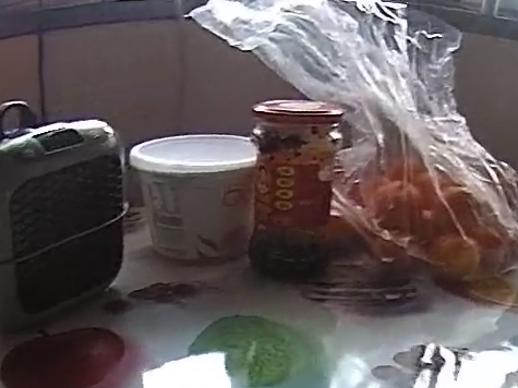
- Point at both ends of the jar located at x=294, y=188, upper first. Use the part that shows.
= x=300, y=99 and x=287, y=278
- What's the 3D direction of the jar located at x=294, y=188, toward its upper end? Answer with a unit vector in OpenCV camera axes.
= [0.04, -0.96, -0.29]
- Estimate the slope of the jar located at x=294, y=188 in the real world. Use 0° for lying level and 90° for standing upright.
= 88 degrees
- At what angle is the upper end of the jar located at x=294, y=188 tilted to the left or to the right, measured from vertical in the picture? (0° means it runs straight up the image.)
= 4 degrees right
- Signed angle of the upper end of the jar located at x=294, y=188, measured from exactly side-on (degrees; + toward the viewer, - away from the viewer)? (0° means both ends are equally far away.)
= 17
